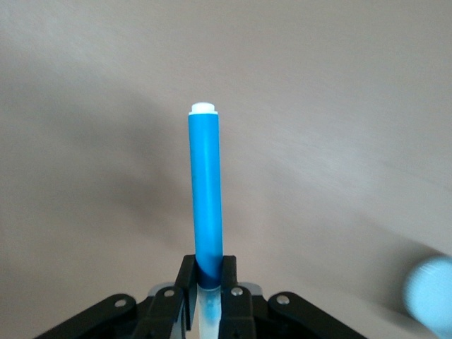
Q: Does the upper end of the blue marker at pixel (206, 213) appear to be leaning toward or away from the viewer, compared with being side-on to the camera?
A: Toward the viewer
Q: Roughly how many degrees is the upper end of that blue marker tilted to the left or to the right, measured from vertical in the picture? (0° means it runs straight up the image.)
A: 2° to the left
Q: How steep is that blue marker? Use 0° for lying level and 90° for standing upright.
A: 3°
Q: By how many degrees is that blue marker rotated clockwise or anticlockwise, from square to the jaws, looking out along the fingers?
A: 0°
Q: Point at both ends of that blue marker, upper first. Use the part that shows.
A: (203, 102) and (211, 338)
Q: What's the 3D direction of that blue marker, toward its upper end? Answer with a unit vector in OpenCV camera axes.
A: [-0.02, -0.98, -0.18]
